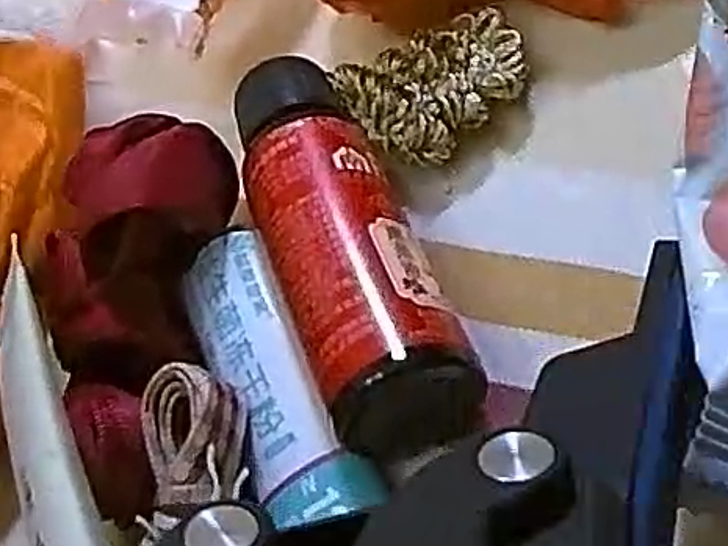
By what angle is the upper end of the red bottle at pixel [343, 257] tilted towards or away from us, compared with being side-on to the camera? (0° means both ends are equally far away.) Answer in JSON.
{"direction": "away", "degrees": 40}

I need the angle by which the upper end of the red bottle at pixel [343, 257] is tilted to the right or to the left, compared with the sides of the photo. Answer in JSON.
{"direction": "left", "degrees": 23}

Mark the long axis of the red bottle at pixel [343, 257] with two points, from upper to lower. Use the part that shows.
[267, 60] and [432, 447]

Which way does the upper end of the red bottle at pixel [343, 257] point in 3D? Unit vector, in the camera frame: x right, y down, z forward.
(-0.32, -0.74, 0.59)

